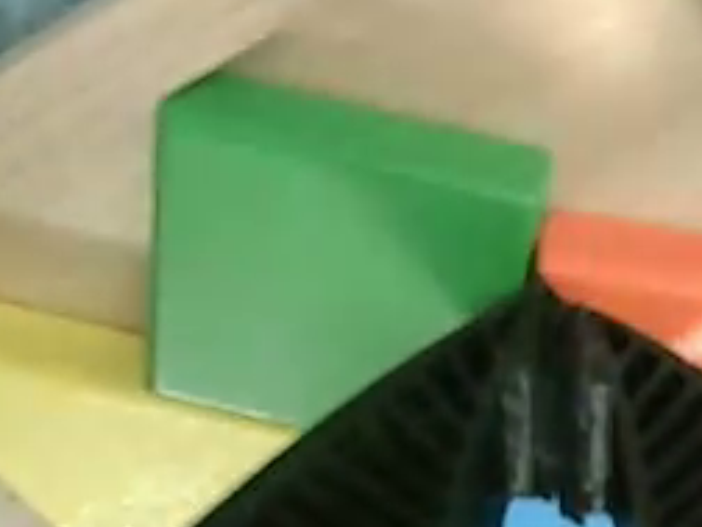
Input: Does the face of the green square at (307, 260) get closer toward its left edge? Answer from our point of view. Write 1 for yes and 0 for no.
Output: 0
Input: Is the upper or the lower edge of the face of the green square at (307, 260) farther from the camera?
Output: the lower edge
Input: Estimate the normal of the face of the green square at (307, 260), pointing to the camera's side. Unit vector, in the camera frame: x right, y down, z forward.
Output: x=-0.27, y=0.58, z=-0.77
